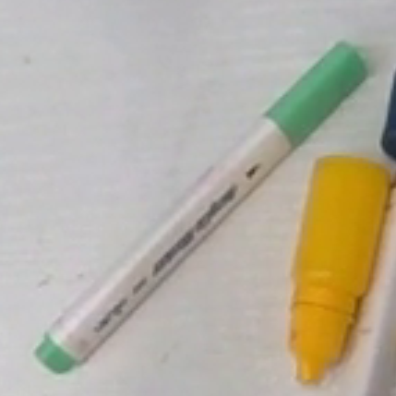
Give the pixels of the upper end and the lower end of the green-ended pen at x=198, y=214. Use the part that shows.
x=358, y=53 and x=46, y=367
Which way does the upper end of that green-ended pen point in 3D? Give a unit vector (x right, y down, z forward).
x=0.70, y=-0.70, z=0.12
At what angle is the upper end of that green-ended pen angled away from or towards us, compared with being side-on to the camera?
Away from us by 7°.
